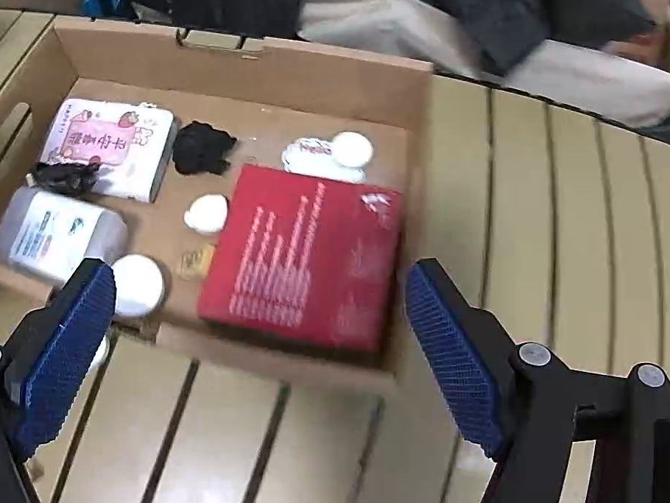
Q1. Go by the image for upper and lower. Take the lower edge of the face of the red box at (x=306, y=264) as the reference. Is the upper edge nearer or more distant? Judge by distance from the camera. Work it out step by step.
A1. Normal (right, down, forward): [0.05, -0.34, -0.94]
Result: More distant

